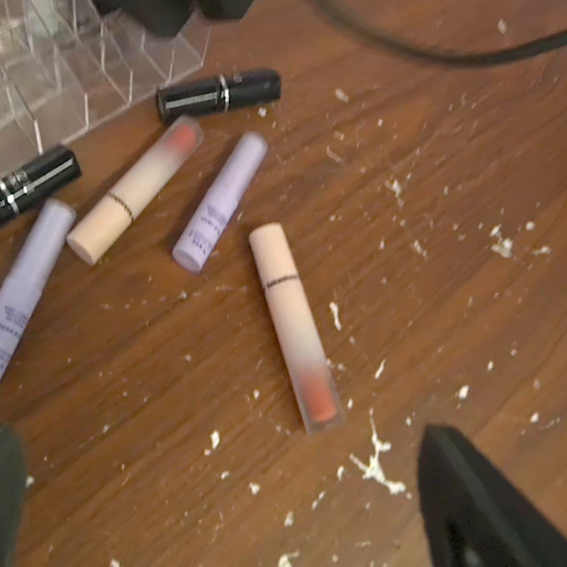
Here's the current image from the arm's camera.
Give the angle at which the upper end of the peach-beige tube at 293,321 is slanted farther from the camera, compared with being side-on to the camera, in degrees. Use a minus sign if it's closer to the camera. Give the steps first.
Ends: upper 265,225; lower 325,428
Axis, lower to upper (right, down, forward): x=-0.29, y=-0.94, z=0.16
Result: 6

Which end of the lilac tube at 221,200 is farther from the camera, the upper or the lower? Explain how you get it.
Ends: upper 258,135; lower 184,267
Axis, lower to upper (right, down, forward): x=0.41, y=-0.82, z=0.41
Result: upper

